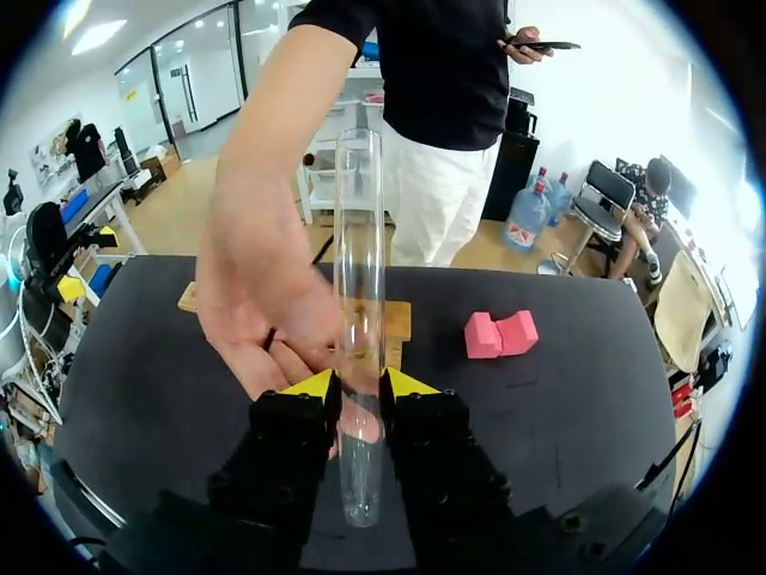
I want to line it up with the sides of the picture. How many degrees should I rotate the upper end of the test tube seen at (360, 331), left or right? Turn it 1 deg right.
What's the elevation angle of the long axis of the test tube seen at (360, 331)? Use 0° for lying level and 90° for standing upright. 33 deg.
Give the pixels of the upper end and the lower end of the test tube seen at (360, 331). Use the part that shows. (360, 129) and (364, 527)
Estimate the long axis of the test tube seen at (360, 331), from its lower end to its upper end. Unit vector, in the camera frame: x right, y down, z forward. [-0.02, -0.99, 0.12]
